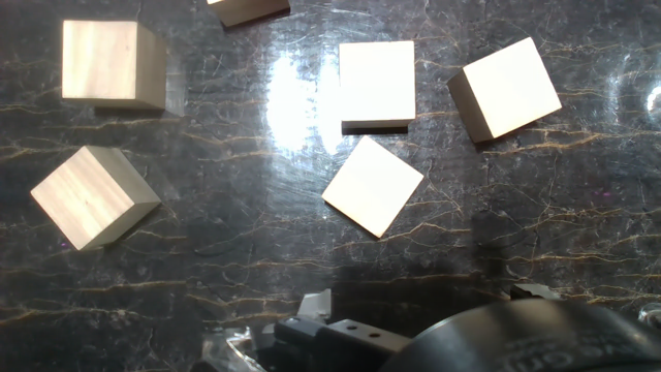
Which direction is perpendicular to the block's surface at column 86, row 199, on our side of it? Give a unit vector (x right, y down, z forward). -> [0.05, 0.01, -1.00]
